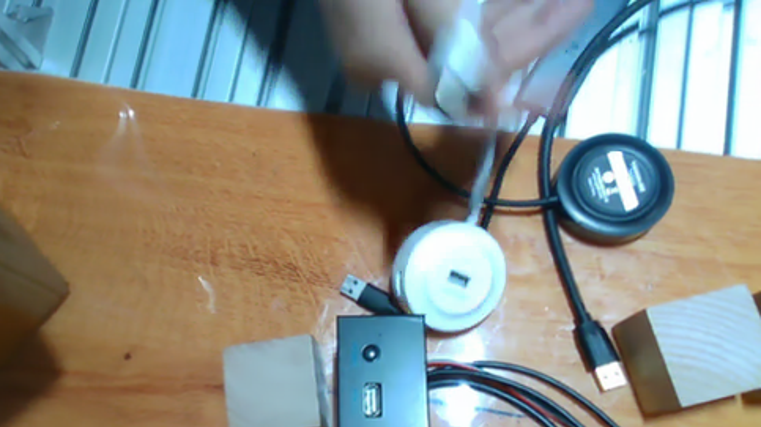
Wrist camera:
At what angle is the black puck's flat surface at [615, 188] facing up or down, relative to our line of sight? 23° up
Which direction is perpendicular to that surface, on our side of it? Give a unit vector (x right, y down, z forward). (-0.03, -0.36, -0.93)
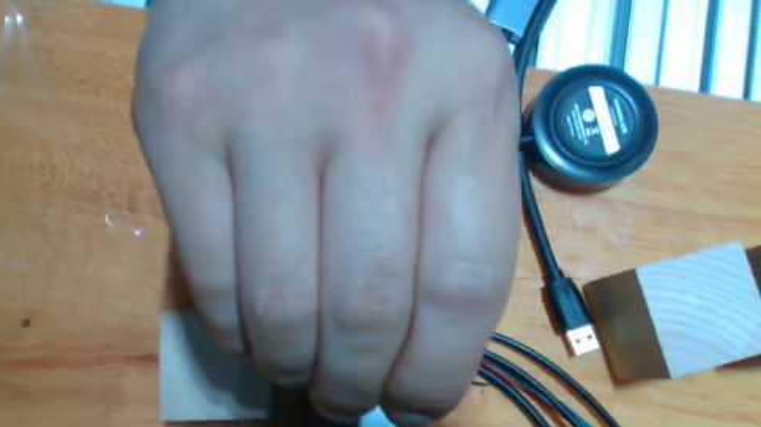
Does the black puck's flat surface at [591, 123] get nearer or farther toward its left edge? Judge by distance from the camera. nearer
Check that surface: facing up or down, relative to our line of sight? up
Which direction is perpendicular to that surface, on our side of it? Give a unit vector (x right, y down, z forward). (0.12, -0.25, -0.96)
